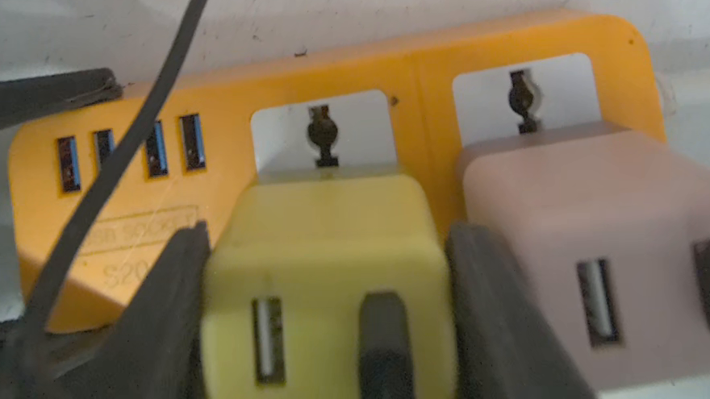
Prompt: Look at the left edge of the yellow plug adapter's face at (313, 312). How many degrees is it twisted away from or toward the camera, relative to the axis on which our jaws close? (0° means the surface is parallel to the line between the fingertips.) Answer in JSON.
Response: {"direction": "away", "degrees": 3}

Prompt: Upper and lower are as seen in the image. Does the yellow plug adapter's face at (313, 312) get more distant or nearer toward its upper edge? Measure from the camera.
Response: Nearer.

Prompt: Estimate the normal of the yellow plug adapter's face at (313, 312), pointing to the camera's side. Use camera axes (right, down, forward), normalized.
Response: [0.07, 0.27, -0.96]

